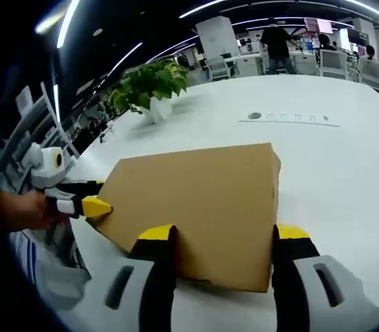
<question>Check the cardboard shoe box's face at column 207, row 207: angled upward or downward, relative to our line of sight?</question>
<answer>upward</answer>
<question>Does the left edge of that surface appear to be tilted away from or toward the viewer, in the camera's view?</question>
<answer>away from the viewer</answer>
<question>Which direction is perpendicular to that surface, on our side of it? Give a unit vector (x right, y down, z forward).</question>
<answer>[-0.41, -0.68, -0.61]</answer>
